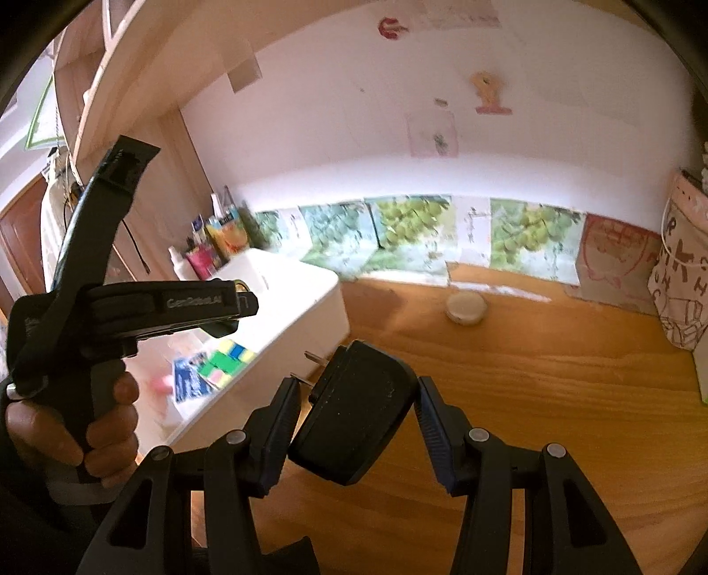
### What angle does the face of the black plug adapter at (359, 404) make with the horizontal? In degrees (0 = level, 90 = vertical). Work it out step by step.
Normal (right, down, forward): x=-0.01, y=-0.64, z=-0.77
Up: x=-0.25, y=-0.76, z=-0.60
Result: 18°

